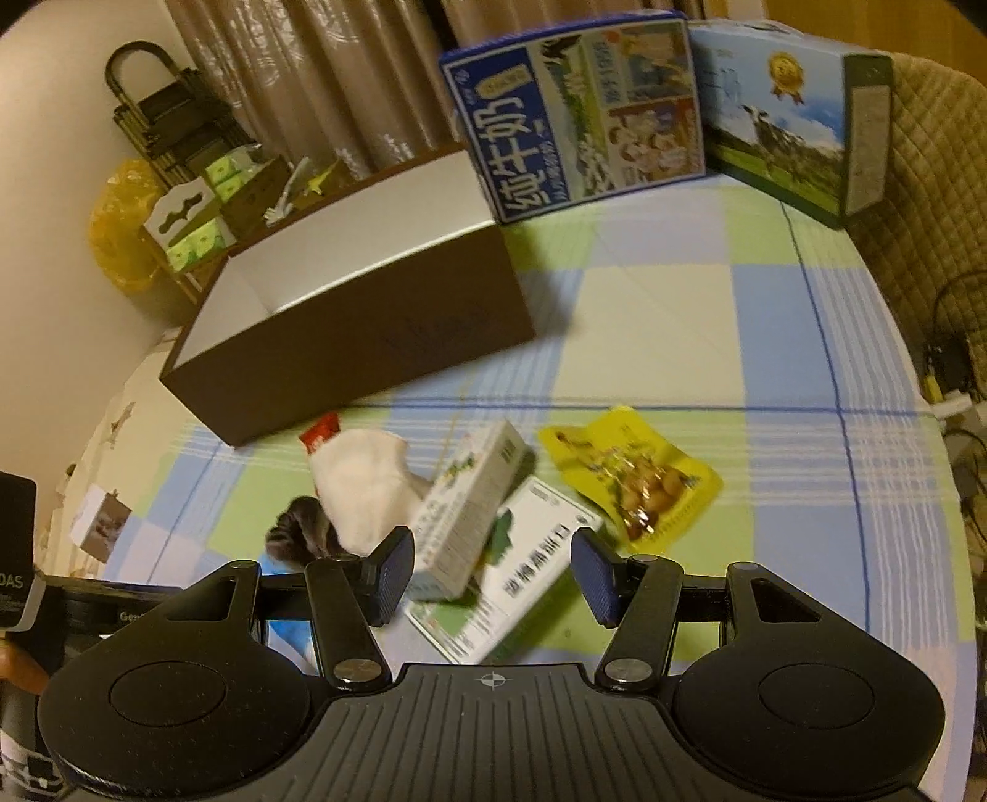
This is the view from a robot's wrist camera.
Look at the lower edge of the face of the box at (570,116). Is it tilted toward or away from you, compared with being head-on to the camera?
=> Away.
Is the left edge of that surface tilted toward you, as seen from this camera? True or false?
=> True.
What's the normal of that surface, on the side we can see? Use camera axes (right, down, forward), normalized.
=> x=0.10, y=0.75, z=-0.66
